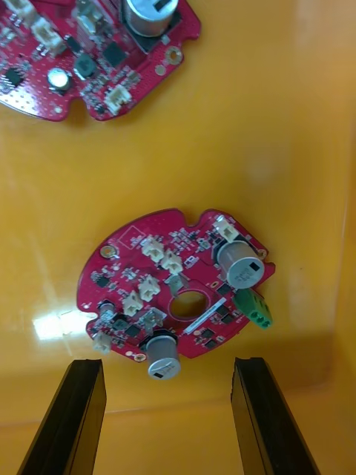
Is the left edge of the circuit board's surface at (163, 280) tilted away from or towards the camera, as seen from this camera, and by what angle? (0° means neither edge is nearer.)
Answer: 10 degrees towards
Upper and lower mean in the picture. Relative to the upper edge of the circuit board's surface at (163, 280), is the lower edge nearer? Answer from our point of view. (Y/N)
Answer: N
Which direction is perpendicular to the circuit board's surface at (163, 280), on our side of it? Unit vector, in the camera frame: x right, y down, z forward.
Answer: [0.18, 0.48, -0.86]
